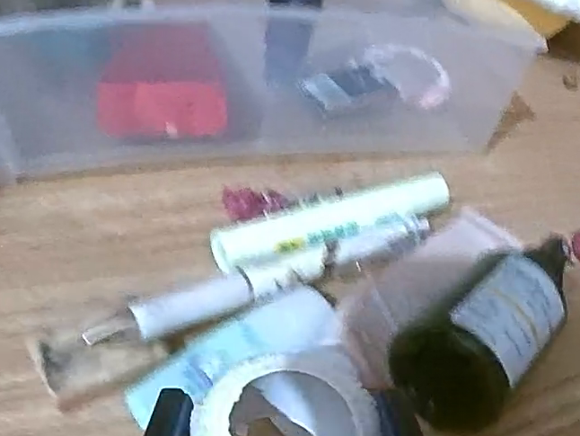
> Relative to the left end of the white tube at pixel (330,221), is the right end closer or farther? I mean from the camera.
Farther.
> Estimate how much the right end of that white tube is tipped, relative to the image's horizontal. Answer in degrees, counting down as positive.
-17
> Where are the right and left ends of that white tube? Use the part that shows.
(447,186) and (213,256)
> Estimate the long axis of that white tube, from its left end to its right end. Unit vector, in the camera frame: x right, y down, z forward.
[0.87, -0.25, 0.43]
